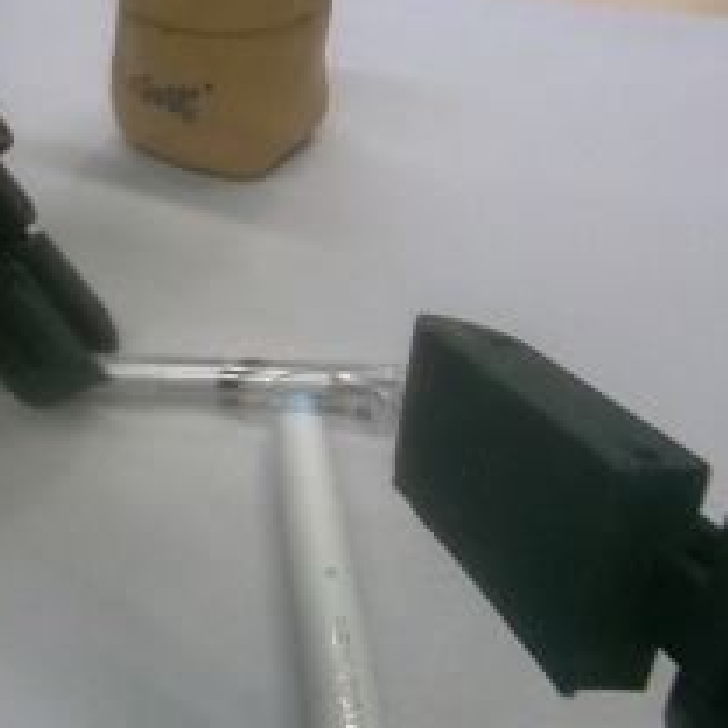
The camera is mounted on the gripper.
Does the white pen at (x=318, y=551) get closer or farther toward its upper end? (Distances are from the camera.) Farther.
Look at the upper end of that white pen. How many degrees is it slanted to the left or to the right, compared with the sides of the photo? To the left by 8 deg.
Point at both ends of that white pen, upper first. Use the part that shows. (x=295, y=396) and (x=344, y=726)
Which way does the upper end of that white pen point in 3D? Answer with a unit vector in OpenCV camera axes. (-0.16, -0.70, 0.70)
